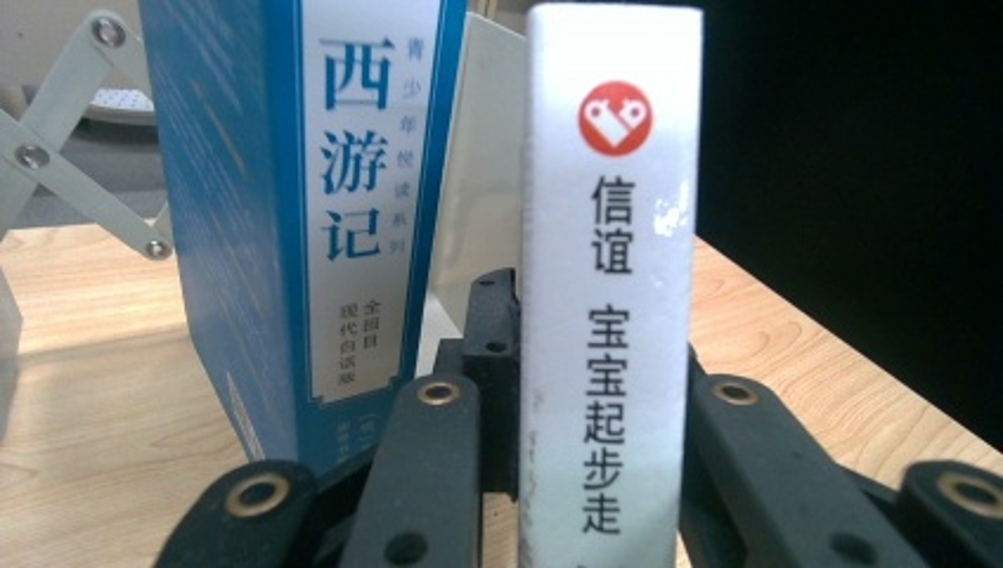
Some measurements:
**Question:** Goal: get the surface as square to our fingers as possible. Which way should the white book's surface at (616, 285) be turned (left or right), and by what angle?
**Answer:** turn it right by 3 degrees

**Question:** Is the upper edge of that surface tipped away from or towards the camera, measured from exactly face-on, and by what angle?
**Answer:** towards by 10 degrees

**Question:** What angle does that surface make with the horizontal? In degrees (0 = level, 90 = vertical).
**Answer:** 65 degrees

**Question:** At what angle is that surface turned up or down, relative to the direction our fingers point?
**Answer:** up by 9 degrees

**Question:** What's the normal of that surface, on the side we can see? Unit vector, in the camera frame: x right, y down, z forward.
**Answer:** x=-0.05, y=0.17, z=-0.98

